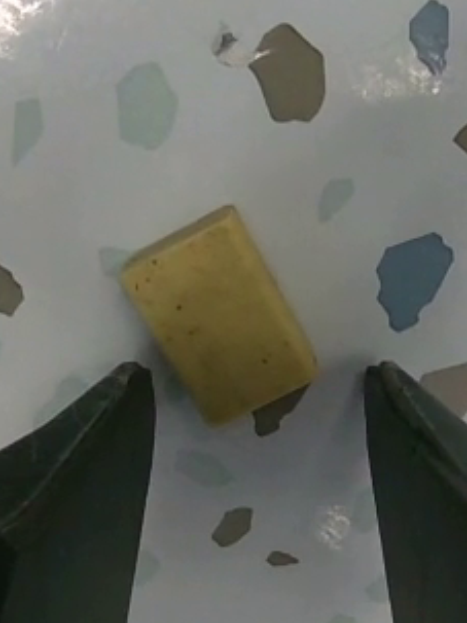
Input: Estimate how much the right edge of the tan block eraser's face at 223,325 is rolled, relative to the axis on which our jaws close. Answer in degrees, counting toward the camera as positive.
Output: -1
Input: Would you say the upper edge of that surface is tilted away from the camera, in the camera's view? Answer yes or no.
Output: No.
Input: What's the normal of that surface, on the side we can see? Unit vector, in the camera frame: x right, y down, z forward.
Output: (-0.02, 0.31, -0.95)
